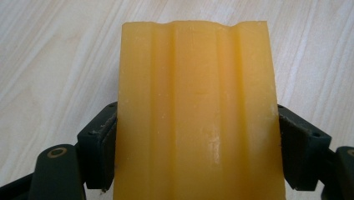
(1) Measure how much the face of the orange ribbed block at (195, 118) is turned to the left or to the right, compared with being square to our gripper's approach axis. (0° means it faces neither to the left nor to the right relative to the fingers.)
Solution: To the left by 1°
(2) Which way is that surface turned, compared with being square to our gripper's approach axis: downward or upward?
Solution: Upward
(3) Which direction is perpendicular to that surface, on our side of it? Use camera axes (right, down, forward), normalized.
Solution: [-0.01, -0.17, -0.99]
